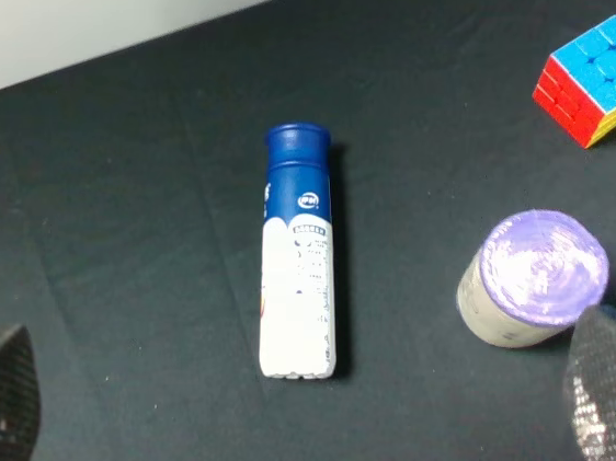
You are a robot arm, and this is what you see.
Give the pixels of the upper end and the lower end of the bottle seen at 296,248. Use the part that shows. 294,123 and 298,378
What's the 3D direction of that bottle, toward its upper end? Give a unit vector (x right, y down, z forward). (-0.02, -0.96, 0.29)
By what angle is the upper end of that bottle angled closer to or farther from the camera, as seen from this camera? 16 deg farther
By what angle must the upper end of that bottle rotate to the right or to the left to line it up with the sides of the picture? Turn it 1 deg right
